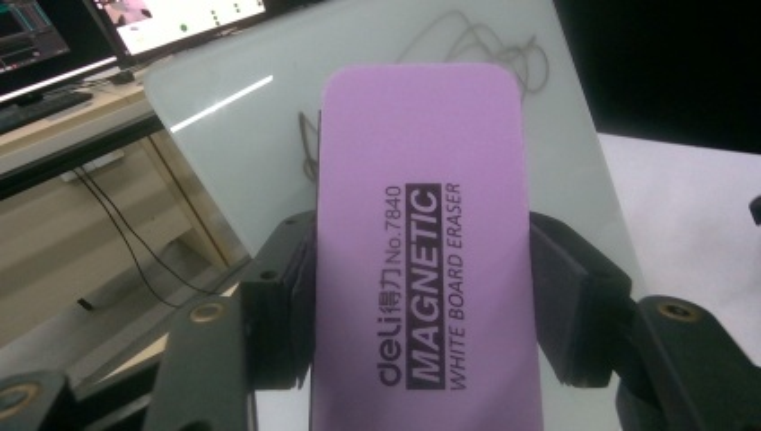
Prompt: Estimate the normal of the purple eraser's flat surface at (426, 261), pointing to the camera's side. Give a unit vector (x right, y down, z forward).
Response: [-0.01, -0.14, -0.99]

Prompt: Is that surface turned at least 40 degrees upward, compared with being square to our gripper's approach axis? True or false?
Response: False

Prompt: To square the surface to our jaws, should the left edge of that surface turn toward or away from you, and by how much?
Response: 0 degrees

